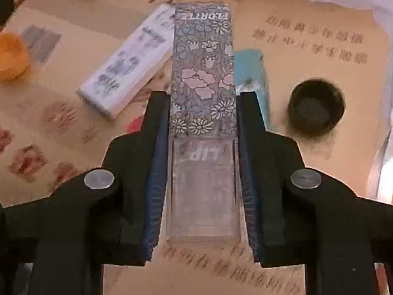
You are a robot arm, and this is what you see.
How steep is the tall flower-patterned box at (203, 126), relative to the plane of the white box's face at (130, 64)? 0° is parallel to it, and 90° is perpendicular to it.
6 deg
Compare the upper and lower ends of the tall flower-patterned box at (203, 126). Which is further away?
The upper end
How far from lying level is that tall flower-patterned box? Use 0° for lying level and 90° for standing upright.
10 deg
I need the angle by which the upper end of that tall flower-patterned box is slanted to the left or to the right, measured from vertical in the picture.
To the left by 1 deg
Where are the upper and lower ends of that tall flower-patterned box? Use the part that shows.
(202, 2) and (205, 247)
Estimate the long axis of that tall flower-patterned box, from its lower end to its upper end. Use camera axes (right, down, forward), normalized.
(0.00, -0.98, 0.21)
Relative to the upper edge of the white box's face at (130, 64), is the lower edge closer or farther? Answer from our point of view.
Closer
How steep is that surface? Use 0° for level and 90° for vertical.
5 deg
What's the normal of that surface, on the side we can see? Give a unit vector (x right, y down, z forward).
(-0.03, -0.31, -0.95)
